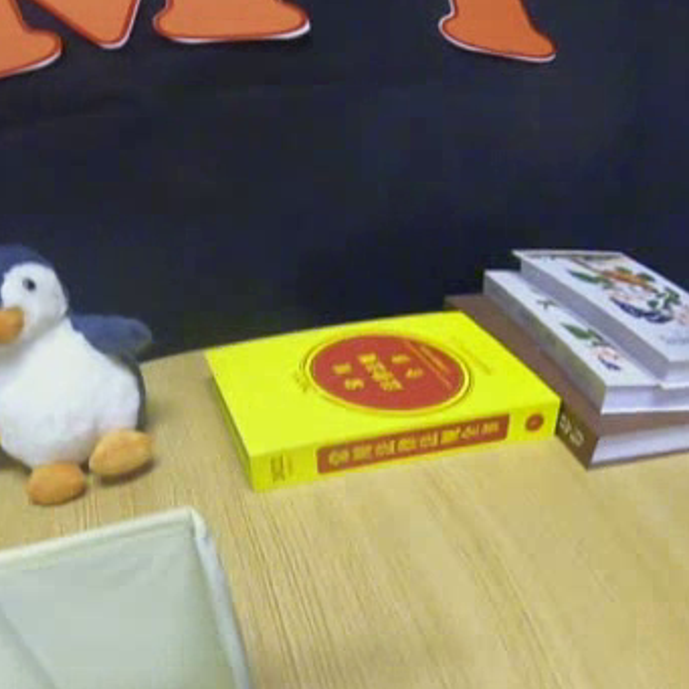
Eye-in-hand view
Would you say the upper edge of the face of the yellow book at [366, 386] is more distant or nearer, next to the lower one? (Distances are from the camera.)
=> More distant.
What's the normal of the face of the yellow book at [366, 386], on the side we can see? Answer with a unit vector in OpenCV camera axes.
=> [-0.04, -0.87, -0.49]
